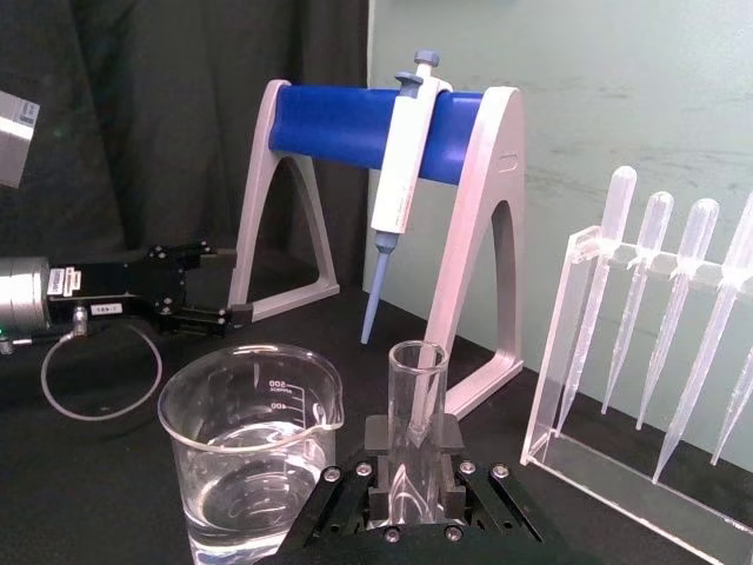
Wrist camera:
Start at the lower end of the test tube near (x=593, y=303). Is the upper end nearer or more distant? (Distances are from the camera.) nearer
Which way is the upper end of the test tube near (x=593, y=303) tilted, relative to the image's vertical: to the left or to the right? right
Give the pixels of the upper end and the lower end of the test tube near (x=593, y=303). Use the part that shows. (x=628, y=166) and (x=558, y=436)
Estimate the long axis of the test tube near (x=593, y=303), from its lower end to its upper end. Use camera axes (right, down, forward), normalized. x=0.04, y=-0.91, z=-0.41
